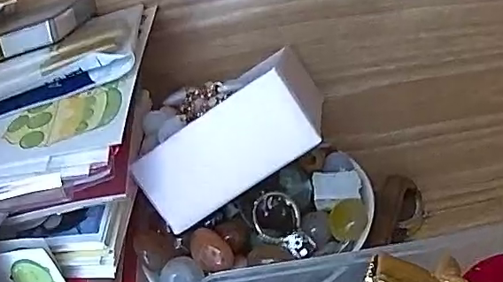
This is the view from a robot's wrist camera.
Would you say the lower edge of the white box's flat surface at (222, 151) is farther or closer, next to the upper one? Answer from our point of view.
Farther.
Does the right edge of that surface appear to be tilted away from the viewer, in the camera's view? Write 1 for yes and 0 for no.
0
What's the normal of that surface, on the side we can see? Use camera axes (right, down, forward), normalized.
(-0.11, 0.33, -0.94)
